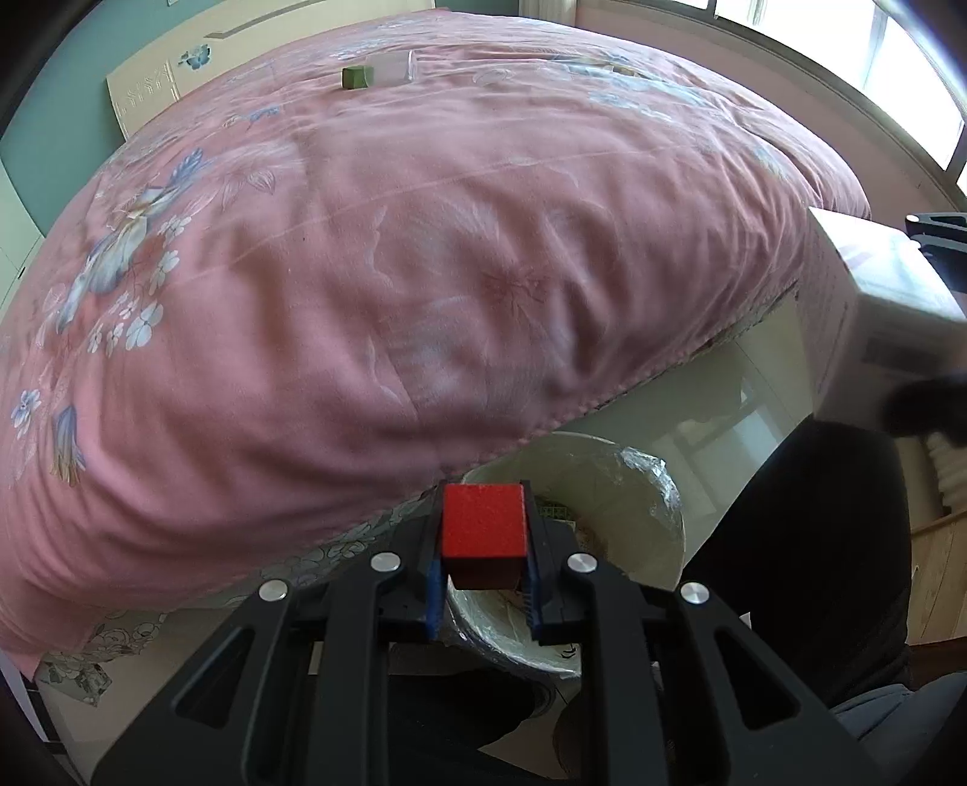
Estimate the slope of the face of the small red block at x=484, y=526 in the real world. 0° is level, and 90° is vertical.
13 degrees.
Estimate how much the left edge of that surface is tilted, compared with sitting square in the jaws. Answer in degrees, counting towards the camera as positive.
0
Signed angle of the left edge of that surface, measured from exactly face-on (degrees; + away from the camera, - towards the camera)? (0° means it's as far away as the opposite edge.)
0
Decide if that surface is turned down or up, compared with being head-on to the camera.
Up.
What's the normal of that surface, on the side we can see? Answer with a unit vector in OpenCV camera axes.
x=0.00, y=-0.64, z=-0.77
